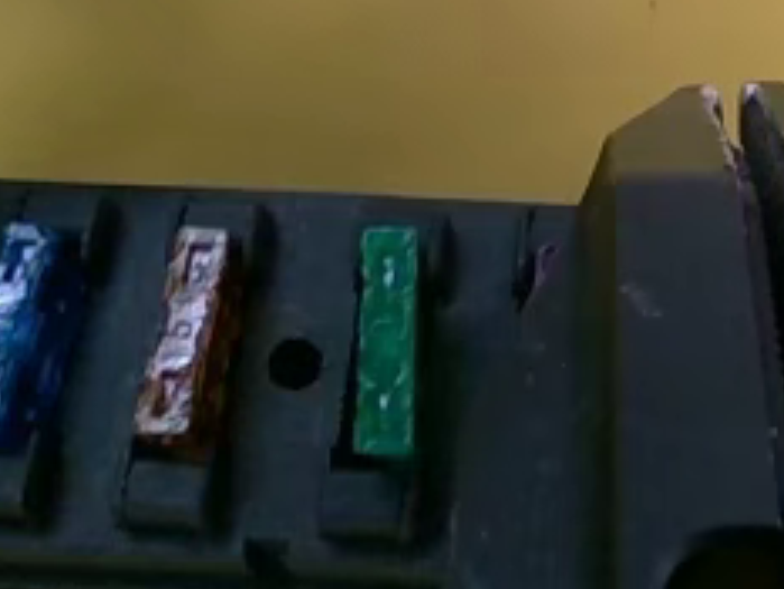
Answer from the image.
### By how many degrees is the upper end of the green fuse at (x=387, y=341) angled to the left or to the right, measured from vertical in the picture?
right by 3°

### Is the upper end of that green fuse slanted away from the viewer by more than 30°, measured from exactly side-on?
no

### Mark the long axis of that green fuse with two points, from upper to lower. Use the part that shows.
(x=394, y=227) and (x=381, y=459)

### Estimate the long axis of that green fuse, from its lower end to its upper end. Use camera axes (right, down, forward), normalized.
x=0.04, y=-0.92, z=0.38

